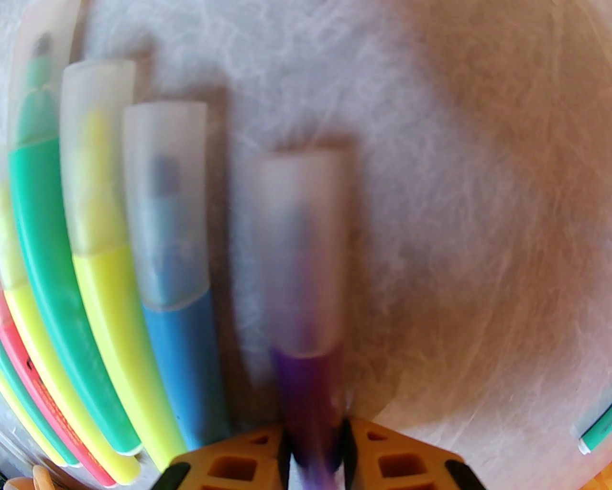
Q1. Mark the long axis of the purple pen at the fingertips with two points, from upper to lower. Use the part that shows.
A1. 293,151 and 318,488

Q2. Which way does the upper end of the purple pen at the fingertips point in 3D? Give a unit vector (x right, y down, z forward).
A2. [-0.06, -0.97, -0.23]

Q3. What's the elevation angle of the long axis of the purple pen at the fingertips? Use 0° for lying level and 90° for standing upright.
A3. 8°

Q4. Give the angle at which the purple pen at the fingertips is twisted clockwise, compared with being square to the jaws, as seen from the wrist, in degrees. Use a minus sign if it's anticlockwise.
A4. -3

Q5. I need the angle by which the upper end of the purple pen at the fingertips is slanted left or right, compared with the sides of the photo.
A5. 4° left

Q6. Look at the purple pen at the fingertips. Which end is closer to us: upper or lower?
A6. Upper

